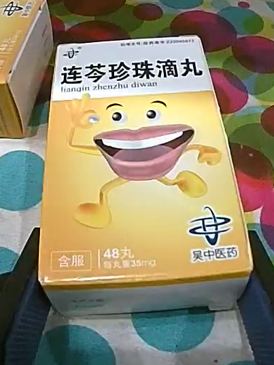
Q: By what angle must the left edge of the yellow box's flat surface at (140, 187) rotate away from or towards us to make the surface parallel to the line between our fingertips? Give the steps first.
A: Normal (right, down, forward): x=-0.01, y=-0.51, z=-0.86
Line between the fingertips: x=1.00, y=0.00, z=-0.02
Result: 0 deg.
